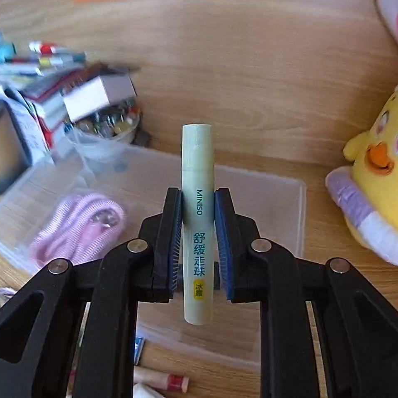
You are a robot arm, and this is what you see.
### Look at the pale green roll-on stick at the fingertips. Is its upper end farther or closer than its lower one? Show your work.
Ends: upper (197, 124); lower (198, 324)
Axis, lower to upper (right, down, forward): (-0.01, -1.00, -0.08)
Result: Closer

